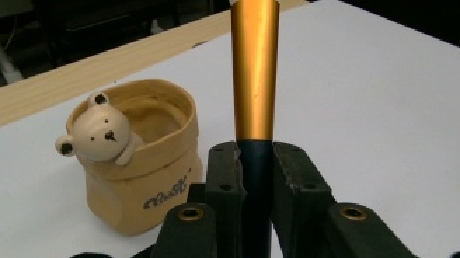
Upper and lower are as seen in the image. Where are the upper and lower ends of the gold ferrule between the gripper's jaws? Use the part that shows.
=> [255, 0] and [254, 139]
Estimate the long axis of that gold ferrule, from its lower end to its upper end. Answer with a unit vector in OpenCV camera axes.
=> (0.00, -1.00, 0.04)
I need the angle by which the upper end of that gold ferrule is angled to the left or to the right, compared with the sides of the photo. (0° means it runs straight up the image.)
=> 0°
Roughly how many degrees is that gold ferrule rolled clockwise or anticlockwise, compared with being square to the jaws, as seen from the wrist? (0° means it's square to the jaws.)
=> 0°
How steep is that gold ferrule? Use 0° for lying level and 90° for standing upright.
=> 45°
